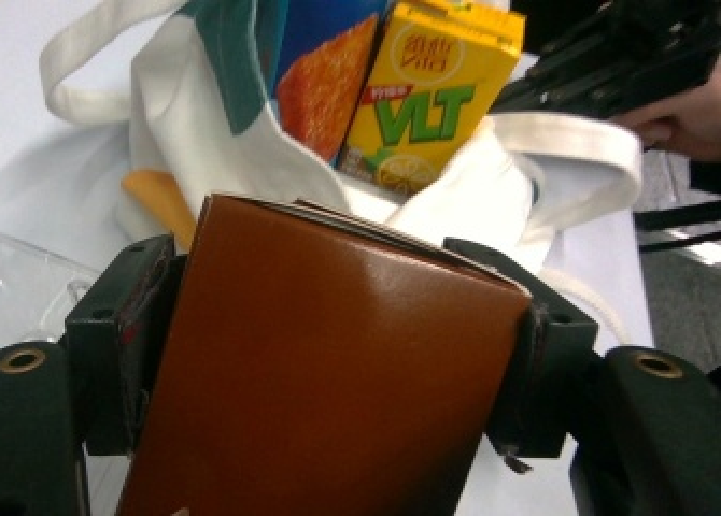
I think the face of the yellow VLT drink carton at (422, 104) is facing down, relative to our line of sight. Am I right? yes
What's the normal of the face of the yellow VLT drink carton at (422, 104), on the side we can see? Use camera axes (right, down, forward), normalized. (-0.23, 0.73, -0.64)
